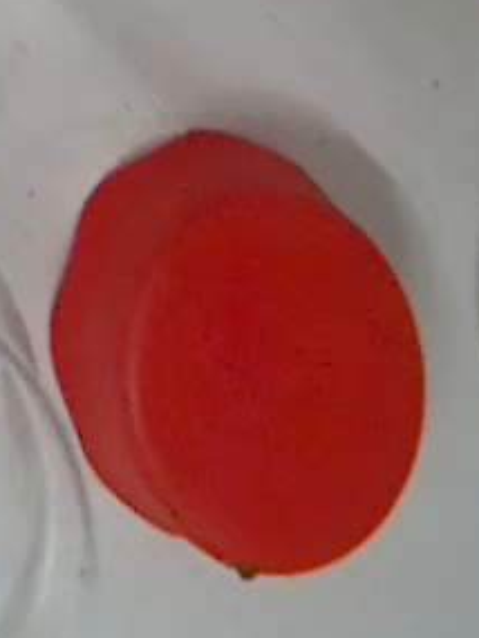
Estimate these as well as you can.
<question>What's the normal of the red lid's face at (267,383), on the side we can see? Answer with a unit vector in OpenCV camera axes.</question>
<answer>x=0.47, y=0.19, z=-0.86</answer>
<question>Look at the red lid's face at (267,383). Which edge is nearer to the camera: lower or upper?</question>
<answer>upper</answer>
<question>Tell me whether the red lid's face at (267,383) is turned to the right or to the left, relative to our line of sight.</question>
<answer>right</answer>
